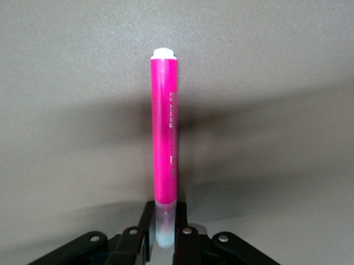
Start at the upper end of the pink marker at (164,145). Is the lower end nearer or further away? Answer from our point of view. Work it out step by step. Ends: lower (167,247); upper (163,48)
Axis, upper to lower (right, down, forward): x=0.00, y=0.96, z=0.27
Result: Further away.
